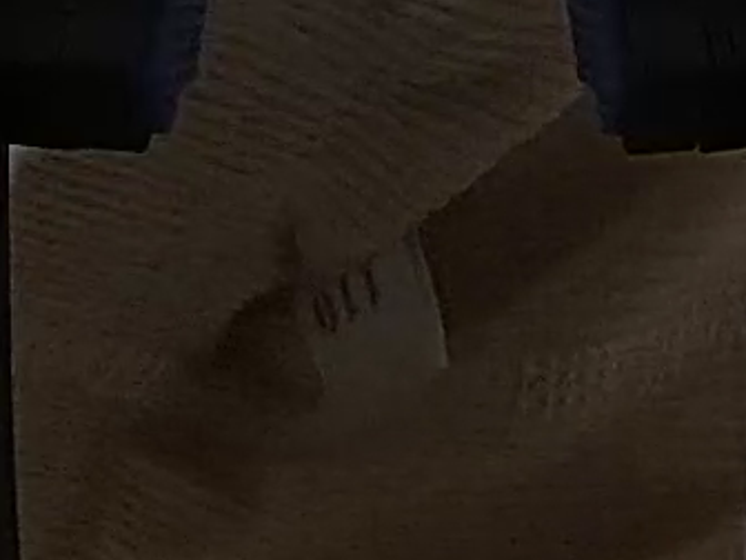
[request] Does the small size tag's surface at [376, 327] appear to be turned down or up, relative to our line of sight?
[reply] down
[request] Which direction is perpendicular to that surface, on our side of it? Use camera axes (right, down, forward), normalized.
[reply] [0.18, 0.34, -0.92]
